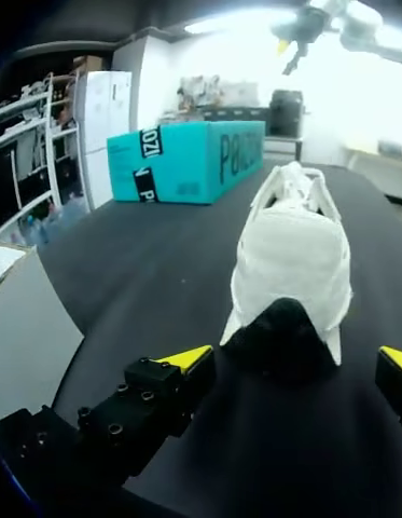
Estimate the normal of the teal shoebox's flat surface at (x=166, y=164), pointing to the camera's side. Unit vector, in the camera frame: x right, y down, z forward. (-0.43, 0.55, -0.72)
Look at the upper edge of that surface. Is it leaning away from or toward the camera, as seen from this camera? Toward
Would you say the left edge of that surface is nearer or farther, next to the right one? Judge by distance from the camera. Farther
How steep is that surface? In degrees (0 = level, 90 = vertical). 90 deg
